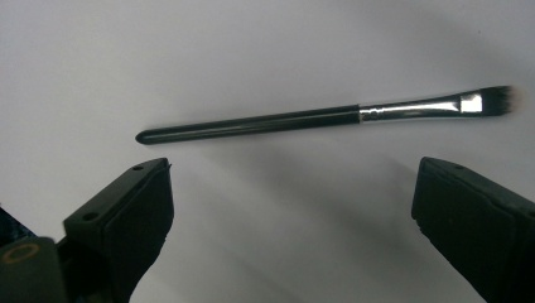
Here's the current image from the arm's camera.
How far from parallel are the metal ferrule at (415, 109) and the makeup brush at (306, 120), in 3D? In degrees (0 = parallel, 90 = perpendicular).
1 deg

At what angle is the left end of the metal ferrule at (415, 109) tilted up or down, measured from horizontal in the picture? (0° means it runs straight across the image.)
down by 5 deg

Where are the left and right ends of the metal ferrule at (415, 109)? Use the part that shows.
(359, 114) and (482, 104)

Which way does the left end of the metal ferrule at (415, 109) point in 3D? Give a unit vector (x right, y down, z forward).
(-0.96, 0.06, 0.26)

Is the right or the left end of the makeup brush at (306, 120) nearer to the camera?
the right end

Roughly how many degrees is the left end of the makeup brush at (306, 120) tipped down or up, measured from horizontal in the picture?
down by 6 deg

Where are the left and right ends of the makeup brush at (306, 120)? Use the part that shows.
(135, 138) and (515, 99)

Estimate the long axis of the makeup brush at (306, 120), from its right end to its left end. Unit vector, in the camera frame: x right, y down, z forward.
(-0.96, 0.07, 0.26)

